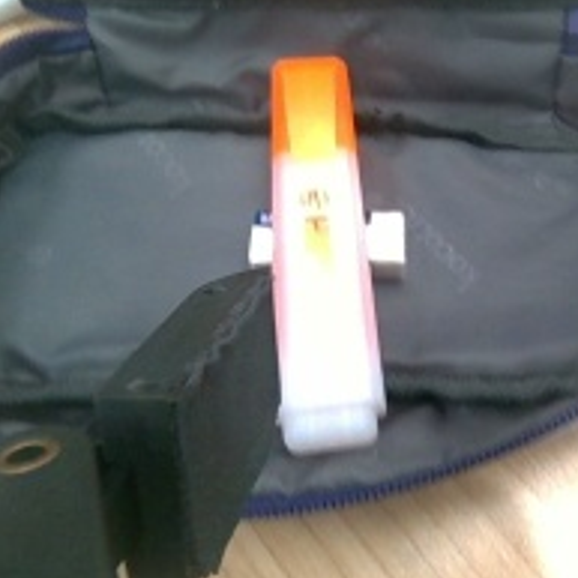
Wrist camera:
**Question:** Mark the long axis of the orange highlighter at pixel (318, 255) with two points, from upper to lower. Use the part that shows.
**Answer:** (307, 58) and (331, 449)

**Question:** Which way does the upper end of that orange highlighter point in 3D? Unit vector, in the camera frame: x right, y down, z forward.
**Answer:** (-0.03, -0.86, 0.51)

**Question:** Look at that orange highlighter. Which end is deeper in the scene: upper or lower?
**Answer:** upper

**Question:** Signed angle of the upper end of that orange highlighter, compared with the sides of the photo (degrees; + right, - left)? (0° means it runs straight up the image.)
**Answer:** -4

